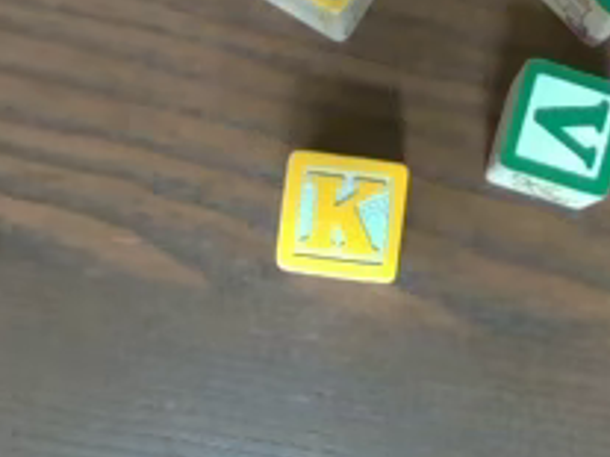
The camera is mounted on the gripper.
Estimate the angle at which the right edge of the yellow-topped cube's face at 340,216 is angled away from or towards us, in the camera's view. 3 deg towards
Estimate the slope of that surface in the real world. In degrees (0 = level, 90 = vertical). 1 deg
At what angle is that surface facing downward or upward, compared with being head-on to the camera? 4 deg up
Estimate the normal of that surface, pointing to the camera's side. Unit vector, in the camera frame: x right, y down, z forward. (-0.09, -0.05, -0.99)
